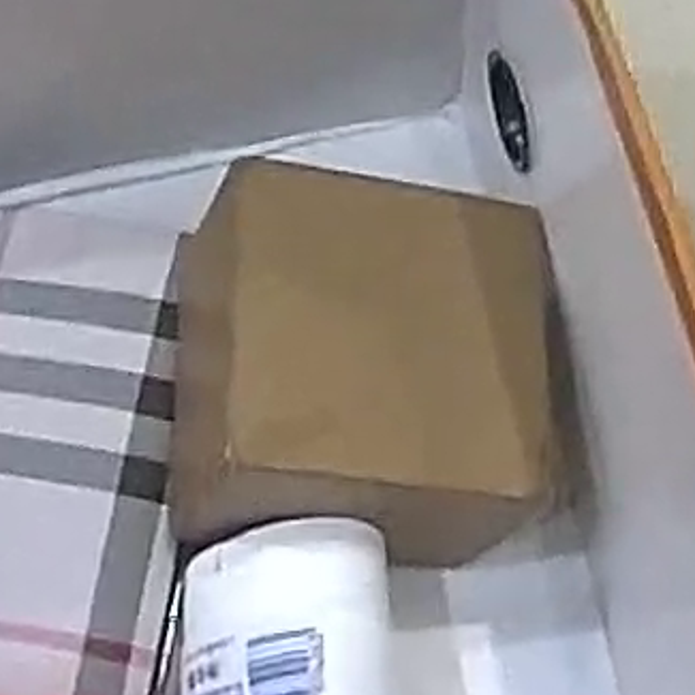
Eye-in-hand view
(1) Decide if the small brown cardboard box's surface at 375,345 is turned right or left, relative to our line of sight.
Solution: right
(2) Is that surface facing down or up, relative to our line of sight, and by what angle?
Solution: 34 degrees up
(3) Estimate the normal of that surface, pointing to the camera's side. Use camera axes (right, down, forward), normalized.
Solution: (0.17, -0.55, -0.82)
